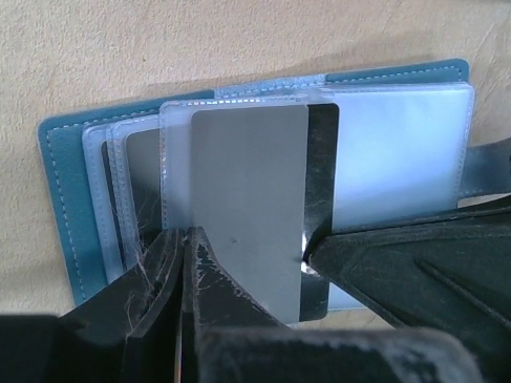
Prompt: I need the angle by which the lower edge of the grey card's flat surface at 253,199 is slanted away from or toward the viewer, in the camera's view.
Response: away from the viewer by 22°

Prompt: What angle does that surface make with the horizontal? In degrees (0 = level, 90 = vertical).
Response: 10°

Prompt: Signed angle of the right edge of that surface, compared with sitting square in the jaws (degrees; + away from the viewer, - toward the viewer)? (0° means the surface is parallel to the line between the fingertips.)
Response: 14

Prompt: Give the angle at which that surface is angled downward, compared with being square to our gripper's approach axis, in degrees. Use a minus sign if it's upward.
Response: -31

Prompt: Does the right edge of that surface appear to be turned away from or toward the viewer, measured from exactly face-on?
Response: away from the viewer

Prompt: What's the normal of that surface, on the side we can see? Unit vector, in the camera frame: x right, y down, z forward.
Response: (0.34, 0.33, -0.88)

